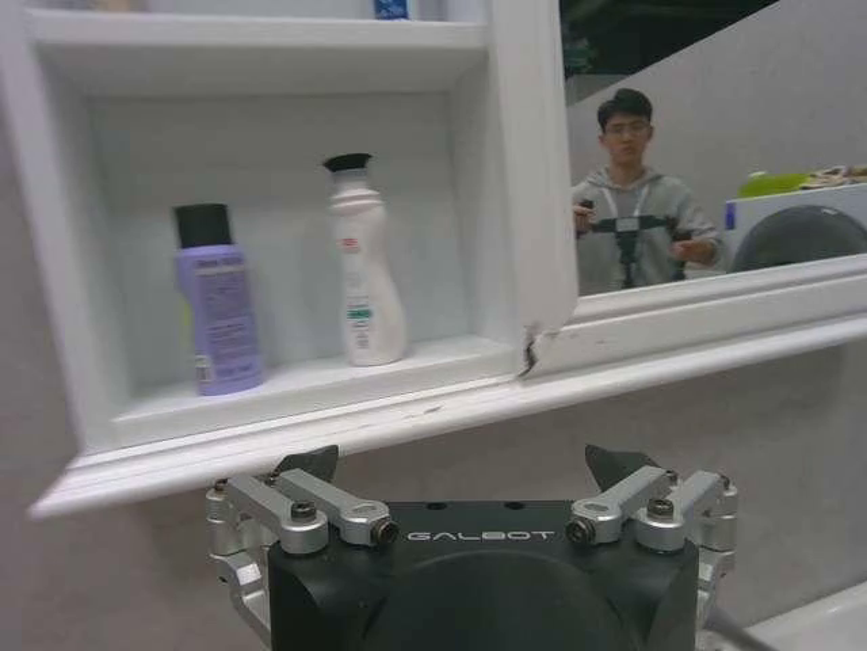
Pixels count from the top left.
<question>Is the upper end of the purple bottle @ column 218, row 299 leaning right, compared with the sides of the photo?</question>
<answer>no</answer>
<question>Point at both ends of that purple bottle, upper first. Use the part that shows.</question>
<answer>column 198, row 204 and column 236, row 391</answer>
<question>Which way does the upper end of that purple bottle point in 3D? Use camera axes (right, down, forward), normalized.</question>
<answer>x=-0.16, y=-0.98, z=-0.10</answer>
